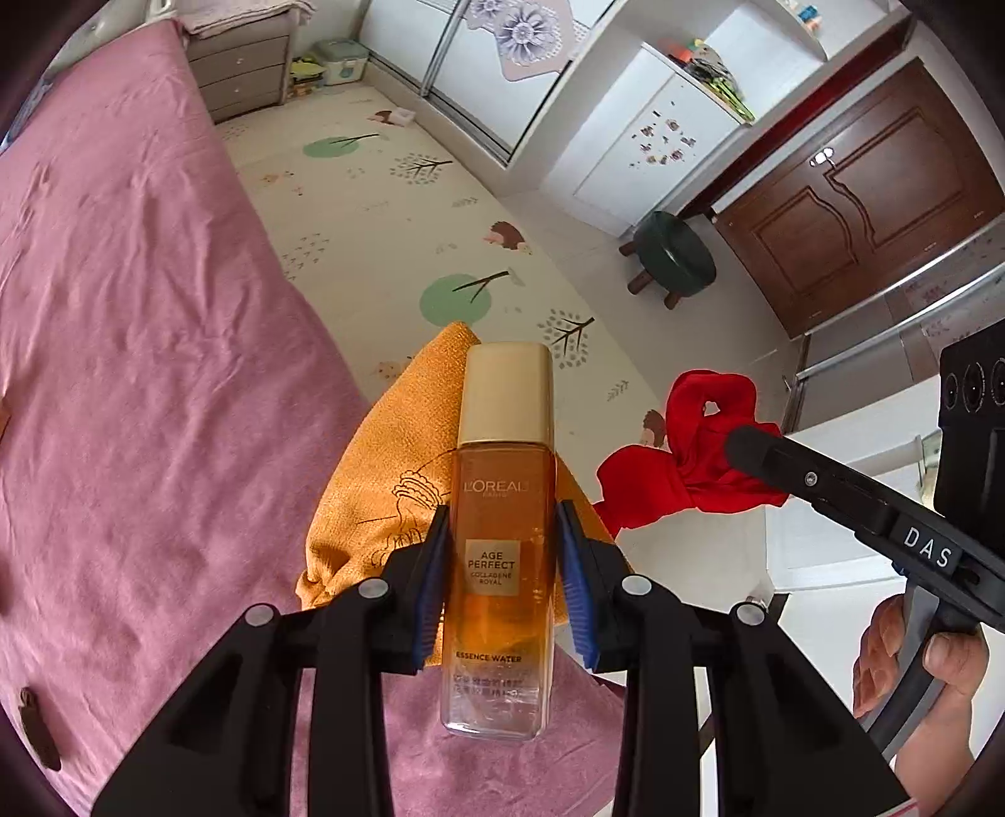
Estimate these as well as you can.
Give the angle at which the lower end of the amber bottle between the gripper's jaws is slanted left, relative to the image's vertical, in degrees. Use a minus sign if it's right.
2

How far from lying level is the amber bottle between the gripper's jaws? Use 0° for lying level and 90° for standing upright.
3°

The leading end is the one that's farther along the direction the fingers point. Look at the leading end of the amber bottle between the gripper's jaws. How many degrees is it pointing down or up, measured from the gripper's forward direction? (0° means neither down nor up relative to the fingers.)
Up by 56°

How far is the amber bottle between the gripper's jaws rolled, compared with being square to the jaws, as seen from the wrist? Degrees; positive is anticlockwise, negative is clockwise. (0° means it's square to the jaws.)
-2

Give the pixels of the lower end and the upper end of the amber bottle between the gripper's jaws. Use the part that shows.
(493, 738) and (507, 342)

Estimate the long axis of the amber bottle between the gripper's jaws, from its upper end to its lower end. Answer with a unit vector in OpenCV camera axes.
(-0.04, 0.94, -0.34)

